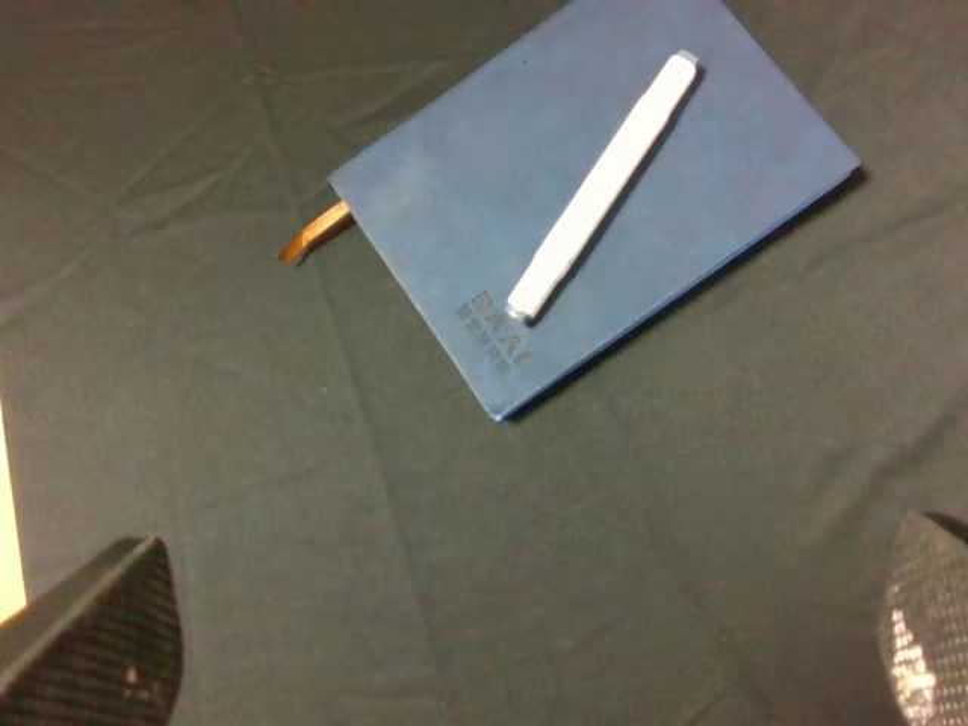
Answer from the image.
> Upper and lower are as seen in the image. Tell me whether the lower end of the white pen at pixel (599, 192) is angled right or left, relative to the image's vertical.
left
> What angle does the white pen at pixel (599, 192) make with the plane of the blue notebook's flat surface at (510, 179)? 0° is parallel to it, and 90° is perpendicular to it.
0 degrees
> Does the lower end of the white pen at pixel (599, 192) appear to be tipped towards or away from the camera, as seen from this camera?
towards
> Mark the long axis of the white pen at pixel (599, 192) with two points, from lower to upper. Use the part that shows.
(515, 318) and (691, 54)
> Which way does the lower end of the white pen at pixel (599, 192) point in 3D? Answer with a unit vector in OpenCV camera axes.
x=-0.55, y=0.83, z=-0.08
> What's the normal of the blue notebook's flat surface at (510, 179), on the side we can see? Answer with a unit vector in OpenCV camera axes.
x=-0.15, y=-0.19, z=-0.97
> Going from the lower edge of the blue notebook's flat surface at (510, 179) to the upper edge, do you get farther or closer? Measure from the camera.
farther
